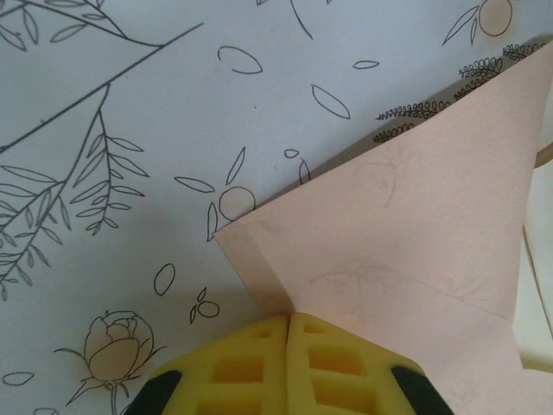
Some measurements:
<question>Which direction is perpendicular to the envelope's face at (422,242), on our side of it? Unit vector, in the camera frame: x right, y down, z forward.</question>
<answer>[0.24, 0.16, -0.96]</answer>
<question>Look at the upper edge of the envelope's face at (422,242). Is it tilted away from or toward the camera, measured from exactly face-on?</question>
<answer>toward</answer>
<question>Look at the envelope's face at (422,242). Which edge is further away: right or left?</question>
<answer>right</answer>
